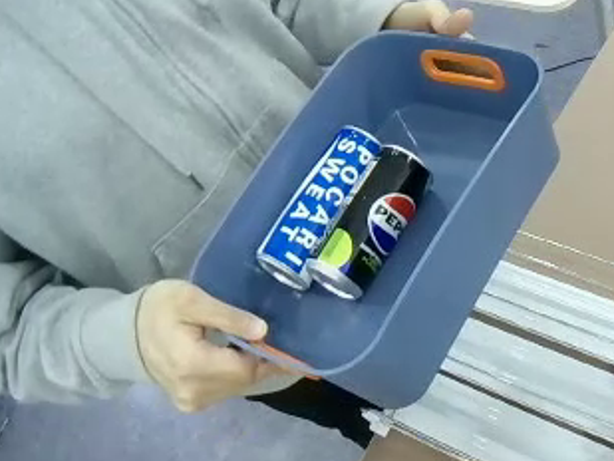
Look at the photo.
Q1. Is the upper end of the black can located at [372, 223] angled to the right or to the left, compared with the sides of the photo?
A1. To the right

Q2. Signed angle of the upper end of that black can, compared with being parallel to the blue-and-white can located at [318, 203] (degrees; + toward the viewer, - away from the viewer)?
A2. 4

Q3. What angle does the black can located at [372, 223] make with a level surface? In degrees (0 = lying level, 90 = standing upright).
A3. 4 degrees

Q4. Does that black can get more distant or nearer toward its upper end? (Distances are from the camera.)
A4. More distant

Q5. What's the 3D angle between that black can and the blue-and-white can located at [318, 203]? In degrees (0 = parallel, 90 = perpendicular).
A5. 5 degrees

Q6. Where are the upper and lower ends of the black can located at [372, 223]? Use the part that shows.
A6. [415, 155] and [329, 291]

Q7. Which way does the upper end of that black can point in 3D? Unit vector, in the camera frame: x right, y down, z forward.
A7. x=0.53, y=-0.82, z=0.21

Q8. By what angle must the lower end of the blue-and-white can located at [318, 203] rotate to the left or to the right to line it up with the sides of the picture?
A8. Turn it 32 degrees to the right

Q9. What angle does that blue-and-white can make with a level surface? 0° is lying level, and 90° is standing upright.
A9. 1 degree

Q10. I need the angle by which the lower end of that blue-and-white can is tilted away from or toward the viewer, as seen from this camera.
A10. 19 degrees toward the viewer

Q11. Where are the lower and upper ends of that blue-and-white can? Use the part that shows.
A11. [273, 277] and [365, 131]

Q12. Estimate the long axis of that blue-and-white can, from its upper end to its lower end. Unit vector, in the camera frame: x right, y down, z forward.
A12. x=-0.51, y=0.81, z=-0.28

